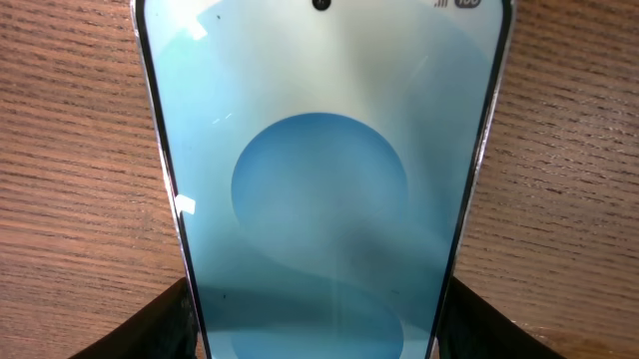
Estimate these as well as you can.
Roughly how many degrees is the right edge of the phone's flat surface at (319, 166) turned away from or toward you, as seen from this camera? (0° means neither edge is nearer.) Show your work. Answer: Normal (right, down, forward): [0.04, 0.39, -0.92]
Result: 2° away
